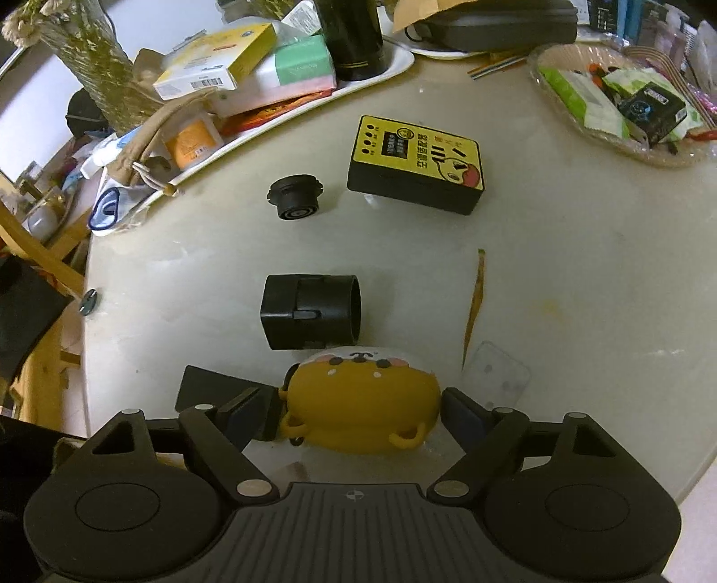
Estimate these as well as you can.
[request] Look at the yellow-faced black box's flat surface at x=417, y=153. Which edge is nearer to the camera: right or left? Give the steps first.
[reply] Normal (right, down, forward): (0.11, -0.42, -0.90)
Result: Left.
